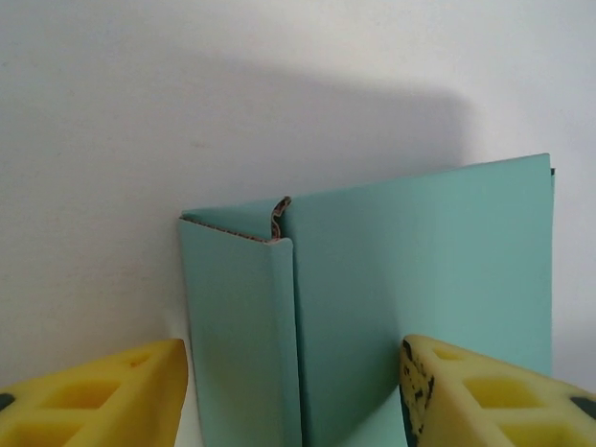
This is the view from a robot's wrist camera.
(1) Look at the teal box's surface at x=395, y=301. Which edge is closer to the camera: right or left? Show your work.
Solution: Normal (right, down, forward): [0.63, 0.06, -0.77]
Result: Left
